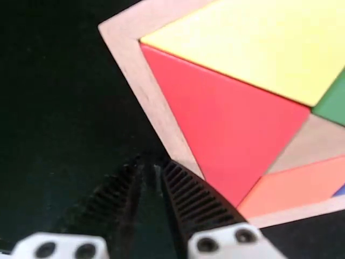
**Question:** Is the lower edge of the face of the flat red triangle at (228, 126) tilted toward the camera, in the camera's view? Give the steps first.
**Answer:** Normal (right, down, forward): [0.01, 0.51, -0.86]
Result: no

